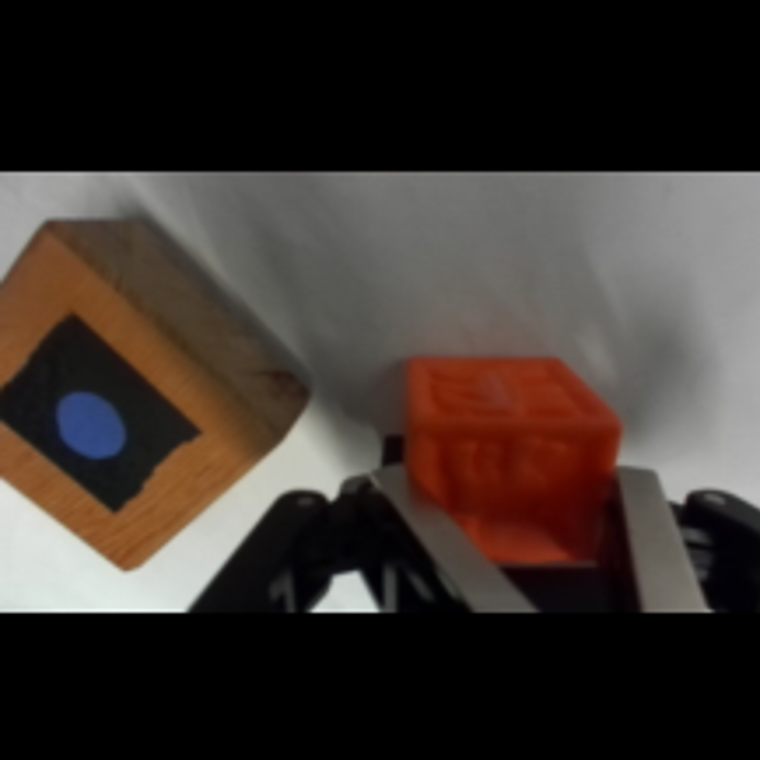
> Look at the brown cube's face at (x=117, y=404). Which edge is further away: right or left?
left
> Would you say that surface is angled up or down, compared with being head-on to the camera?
down
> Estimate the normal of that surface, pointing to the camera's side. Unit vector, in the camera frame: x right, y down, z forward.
[-0.13, 0.31, -0.94]
